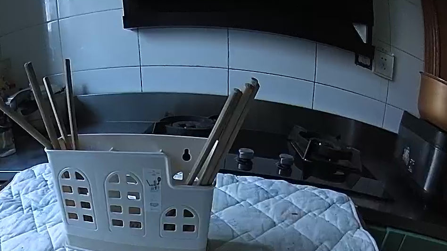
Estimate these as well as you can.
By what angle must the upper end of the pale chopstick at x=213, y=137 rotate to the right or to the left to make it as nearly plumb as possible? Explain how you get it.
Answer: Ends: upper x=238, y=89; lower x=187, y=185
Axis, lower to upper (right, down, forward): [0.38, -0.68, -0.62]
Up: [0.07, -0.97, -0.23]
Result: turn it left by 20°
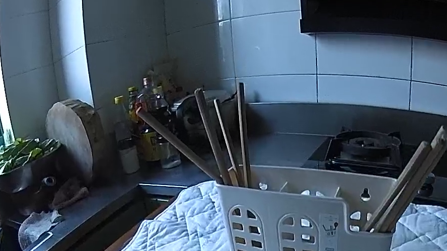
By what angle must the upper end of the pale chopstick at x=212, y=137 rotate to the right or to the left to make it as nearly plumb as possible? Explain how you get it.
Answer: Ends: upper x=196, y=89; lower x=228, y=185
Axis, lower to upper (right, down, forward): [-0.29, -0.92, -0.25]
Up: [-0.14, -0.97, -0.19]
Result: turn it right by 9°
